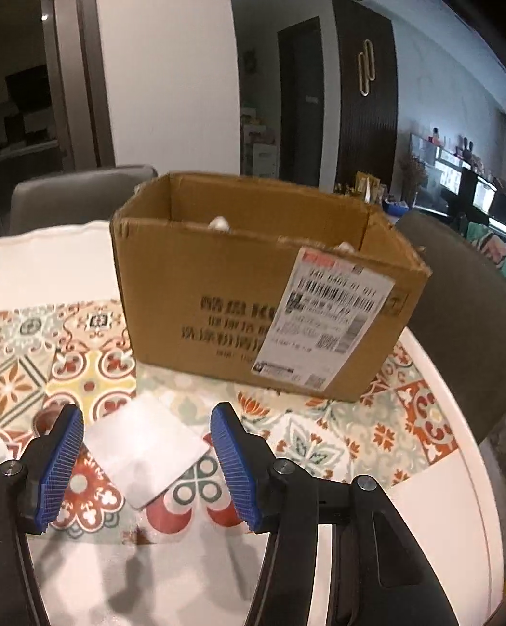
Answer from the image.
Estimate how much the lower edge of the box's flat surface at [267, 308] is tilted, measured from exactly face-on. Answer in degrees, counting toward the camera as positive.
-38
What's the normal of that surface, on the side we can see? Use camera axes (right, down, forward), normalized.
[-0.08, 0.63, -0.77]
